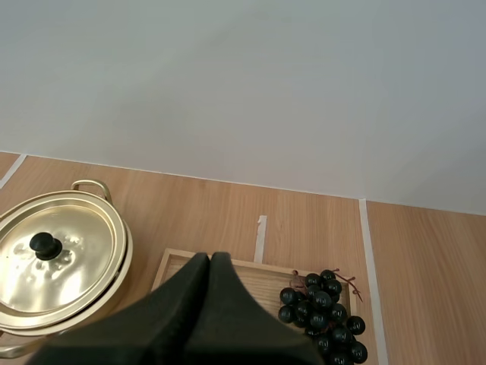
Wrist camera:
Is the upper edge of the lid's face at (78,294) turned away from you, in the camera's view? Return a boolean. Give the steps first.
Normal (right, down, forward): [0.07, -0.61, -0.79]
Result: True
